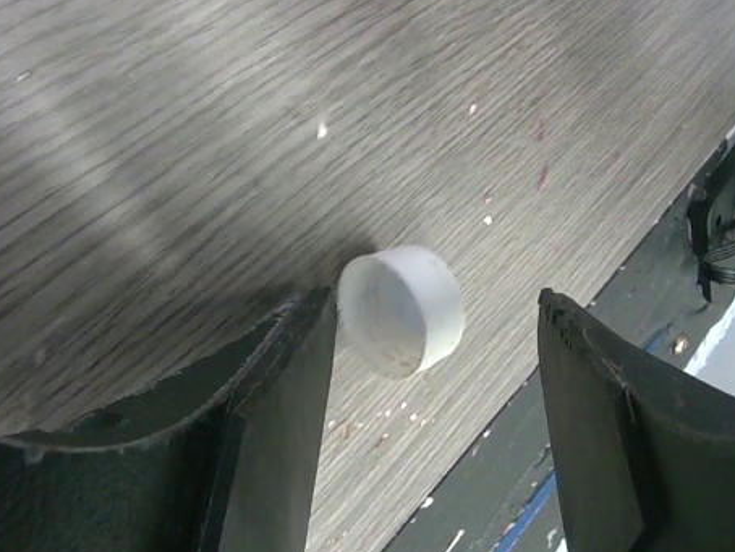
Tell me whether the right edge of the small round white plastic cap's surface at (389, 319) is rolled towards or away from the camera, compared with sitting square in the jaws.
towards
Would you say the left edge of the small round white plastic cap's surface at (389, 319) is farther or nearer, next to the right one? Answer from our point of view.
farther
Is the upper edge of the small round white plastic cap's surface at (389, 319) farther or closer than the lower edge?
closer
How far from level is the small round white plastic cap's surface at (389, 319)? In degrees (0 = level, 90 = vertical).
83 degrees
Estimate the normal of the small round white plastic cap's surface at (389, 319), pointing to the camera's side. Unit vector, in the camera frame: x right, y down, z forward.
x=-0.71, y=0.31, z=-0.64
